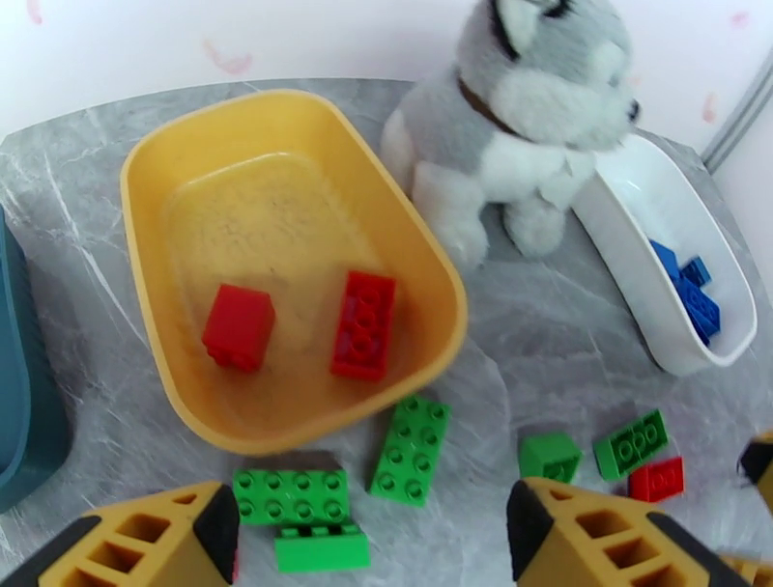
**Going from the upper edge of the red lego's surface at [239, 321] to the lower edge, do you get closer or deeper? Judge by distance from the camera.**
closer

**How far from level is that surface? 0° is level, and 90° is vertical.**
2 degrees

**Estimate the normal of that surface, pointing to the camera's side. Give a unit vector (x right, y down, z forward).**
(0.12, -0.46, -0.88)

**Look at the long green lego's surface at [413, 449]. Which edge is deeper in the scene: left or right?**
the right edge

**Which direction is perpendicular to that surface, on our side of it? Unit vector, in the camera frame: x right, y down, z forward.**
(0.16, -0.47, -0.87)

